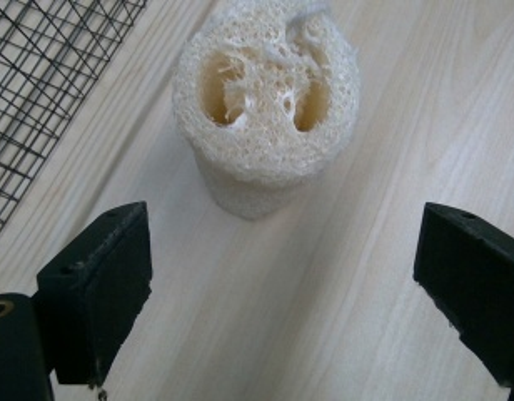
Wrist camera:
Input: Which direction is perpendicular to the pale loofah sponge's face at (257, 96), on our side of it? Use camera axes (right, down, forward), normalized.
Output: [-0.08, -0.02, -1.00]
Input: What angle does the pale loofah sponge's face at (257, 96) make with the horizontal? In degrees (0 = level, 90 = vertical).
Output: 12 degrees
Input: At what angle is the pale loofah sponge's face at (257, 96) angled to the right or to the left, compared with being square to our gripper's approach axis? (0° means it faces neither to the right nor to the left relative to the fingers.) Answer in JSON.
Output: {"direction": "left", "degrees": 6}
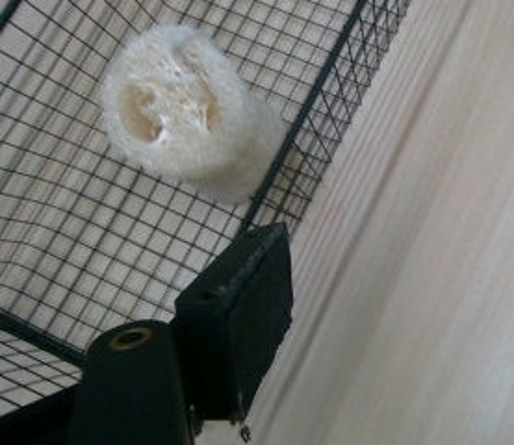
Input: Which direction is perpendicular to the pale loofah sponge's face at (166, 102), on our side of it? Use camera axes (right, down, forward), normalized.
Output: [-0.32, 0.13, -0.94]
